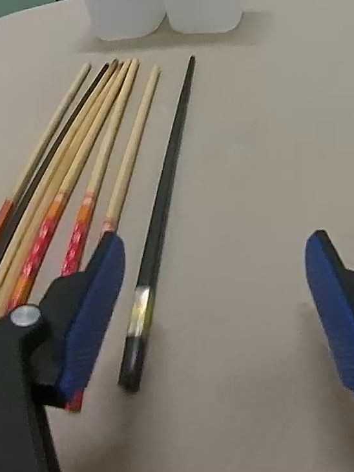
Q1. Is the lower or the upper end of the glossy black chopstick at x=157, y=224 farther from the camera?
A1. upper

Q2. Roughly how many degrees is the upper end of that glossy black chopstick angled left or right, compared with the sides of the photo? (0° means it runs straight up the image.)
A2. right by 11°

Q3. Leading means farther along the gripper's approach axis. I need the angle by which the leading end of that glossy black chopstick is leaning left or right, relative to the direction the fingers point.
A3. right by 3°

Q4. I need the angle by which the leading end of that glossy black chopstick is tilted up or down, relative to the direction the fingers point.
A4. up by 25°

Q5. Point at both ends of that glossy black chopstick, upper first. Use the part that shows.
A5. x=193, y=56 and x=128, y=391

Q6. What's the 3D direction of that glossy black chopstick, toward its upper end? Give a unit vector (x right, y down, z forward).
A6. (0.12, -0.80, 0.59)

